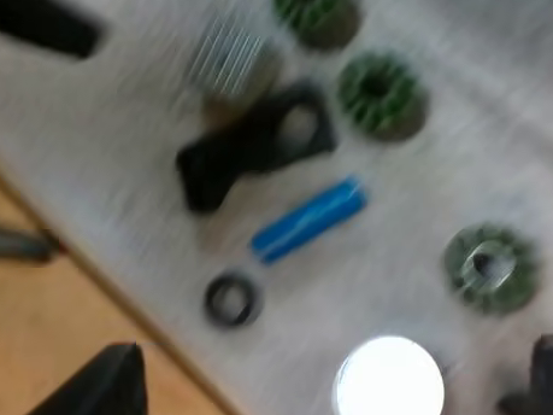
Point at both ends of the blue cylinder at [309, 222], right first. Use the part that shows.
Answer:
[362, 189] and [255, 254]
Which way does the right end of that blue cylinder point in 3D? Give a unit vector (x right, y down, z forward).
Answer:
[0.84, -0.51, -0.18]
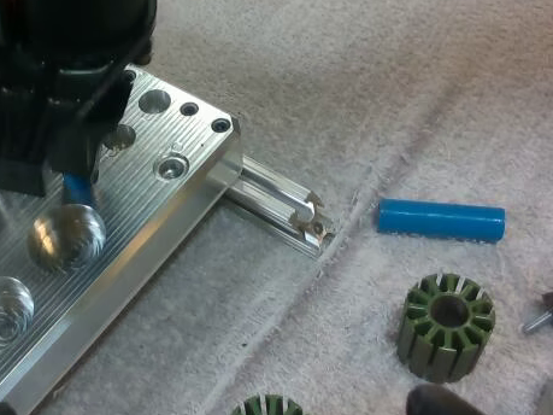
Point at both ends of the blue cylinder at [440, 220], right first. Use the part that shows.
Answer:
[504, 227] and [379, 213]
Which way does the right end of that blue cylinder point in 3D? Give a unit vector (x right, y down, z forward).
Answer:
[0.99, 0.11, -0.12]
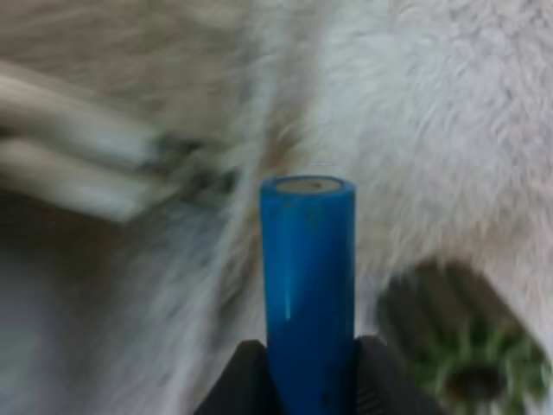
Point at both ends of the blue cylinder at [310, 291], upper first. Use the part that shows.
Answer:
[308, 176] and [312, 414]
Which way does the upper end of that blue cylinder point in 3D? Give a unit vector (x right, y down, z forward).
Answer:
[-0.03, -0.96, -0.27]
